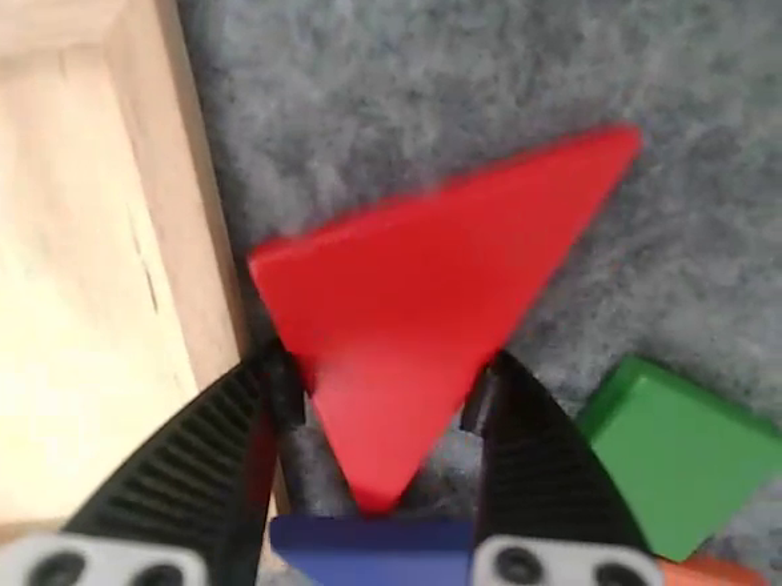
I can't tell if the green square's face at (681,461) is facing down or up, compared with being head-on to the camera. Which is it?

down

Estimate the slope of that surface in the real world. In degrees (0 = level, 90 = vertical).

1°

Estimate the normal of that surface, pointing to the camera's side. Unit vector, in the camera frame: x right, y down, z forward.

[-0.01, 0.44, -0.90]

